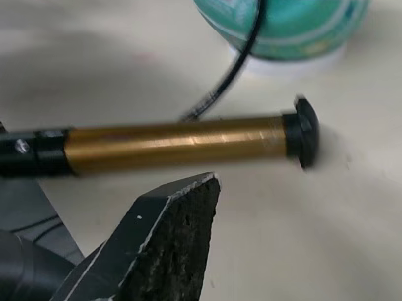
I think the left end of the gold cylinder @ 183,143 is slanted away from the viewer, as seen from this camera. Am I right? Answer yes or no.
Yes.
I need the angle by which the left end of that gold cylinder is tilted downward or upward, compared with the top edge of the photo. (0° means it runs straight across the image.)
6 degrees down.
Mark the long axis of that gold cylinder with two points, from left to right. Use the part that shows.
65,155 and 284,133
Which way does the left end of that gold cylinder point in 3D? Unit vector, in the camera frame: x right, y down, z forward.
[-0.98, 0.11, 0.16]
